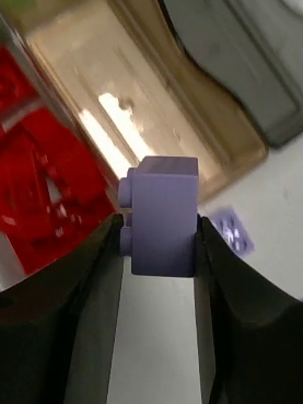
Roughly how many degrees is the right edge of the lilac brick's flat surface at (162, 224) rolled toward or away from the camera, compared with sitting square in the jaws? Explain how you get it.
Normal (right, down, forward): (-0.07, 0.21, -0.97)
Line between the fingertips: (1.00, 0.01, -0.06)
Result: 0 degrees.

